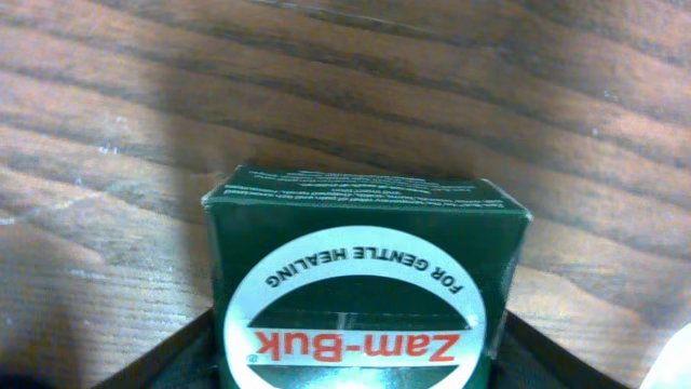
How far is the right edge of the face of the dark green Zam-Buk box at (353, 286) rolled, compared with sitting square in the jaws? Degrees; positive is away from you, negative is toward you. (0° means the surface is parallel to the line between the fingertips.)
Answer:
2
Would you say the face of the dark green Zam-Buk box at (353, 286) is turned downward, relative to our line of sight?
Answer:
Yes.
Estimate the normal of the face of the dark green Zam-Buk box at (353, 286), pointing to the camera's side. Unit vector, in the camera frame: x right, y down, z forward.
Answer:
x=0.02, y=0.25, z=-0.97
